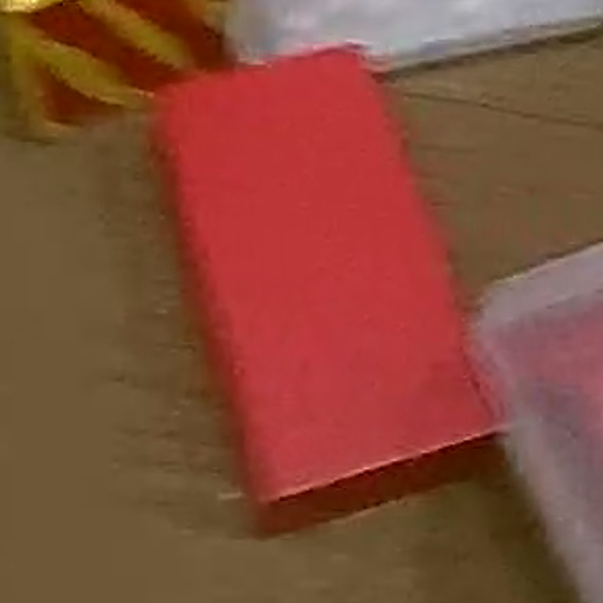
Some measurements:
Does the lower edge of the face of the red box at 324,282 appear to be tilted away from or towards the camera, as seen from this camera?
towards the camera
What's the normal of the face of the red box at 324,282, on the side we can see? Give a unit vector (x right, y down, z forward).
[-0.01, -0.46, -0.89]
